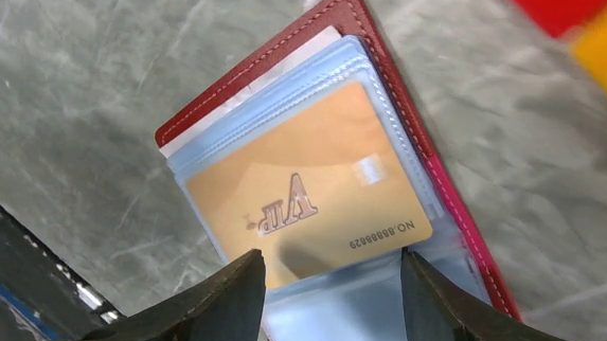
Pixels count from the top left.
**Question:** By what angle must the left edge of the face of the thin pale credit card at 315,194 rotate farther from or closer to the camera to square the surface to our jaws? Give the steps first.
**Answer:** Normal (right, down, forward): x=-0.46, y=0.24, z=-0.86
Line between the fingertips: x=0.99, y=-0.01, z=-0.11
Result: turn it closer to the camera by 21 degrees

